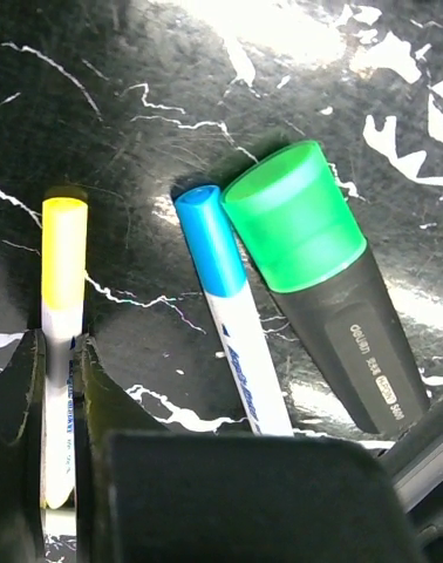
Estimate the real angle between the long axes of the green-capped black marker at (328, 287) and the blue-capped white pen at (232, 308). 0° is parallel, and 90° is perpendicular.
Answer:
11°
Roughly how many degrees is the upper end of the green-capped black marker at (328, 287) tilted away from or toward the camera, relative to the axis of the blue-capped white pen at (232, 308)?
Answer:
toward by 4°
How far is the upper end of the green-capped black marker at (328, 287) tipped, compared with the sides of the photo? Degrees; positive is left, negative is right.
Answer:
27
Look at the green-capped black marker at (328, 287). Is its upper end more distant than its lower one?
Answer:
no
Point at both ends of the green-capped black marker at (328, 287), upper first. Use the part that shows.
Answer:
(264, 159) and (401, 432)
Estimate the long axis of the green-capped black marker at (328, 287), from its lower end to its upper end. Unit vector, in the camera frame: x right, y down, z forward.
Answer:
(-0.43, -0.70, -0.57)
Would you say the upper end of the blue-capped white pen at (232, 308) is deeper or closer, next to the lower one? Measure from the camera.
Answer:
closer
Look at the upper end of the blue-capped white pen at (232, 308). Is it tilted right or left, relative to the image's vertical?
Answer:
left
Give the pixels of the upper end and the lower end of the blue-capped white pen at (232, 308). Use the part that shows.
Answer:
(192, 189) and (275, 437)
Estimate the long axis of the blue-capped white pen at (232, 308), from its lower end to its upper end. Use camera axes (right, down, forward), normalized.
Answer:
(-0.26, -0.80, -0.54)
